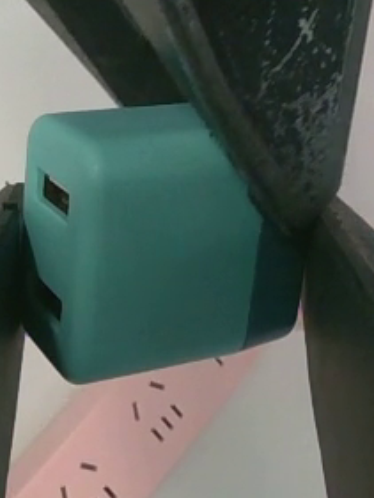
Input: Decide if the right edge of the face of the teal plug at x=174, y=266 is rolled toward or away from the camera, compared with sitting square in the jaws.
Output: away
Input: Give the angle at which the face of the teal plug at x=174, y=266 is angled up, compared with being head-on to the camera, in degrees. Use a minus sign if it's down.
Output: -27
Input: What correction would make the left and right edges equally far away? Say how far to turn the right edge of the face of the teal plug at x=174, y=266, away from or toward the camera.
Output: turn it toward the camera by 28°
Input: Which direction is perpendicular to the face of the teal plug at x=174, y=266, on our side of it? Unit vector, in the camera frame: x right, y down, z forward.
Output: x=0.44, y=0.39, z=-0.81
